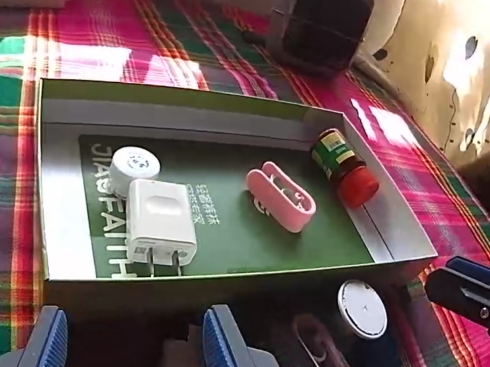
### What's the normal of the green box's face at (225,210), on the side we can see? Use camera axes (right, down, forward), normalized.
x=0.39, y=-0.70, z=-0.60

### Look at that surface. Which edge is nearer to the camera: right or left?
left

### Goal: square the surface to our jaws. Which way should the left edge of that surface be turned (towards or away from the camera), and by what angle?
turn it away from the camera by 11 degrees

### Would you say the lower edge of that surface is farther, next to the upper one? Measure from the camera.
nope

